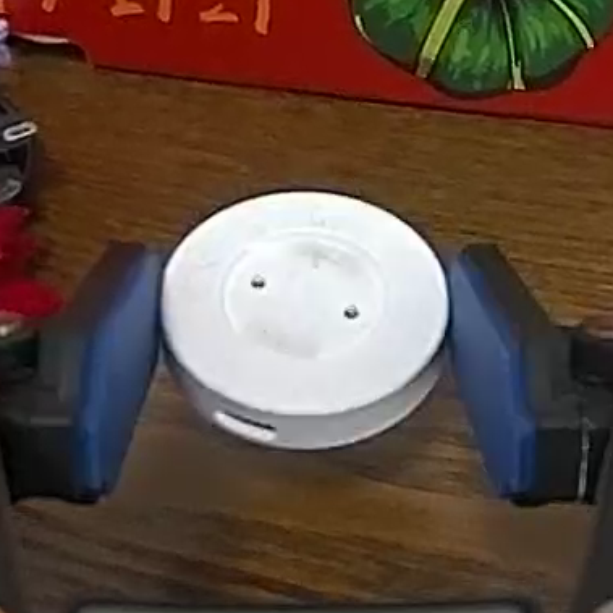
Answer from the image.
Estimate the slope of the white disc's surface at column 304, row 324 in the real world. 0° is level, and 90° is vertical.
9°
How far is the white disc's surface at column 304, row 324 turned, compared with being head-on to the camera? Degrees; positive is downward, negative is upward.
-38
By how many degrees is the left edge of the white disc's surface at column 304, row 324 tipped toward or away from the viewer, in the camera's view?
away by 3°
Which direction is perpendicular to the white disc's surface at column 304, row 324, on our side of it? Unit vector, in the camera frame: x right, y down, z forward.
(-0.04, -0.63, -0.78)
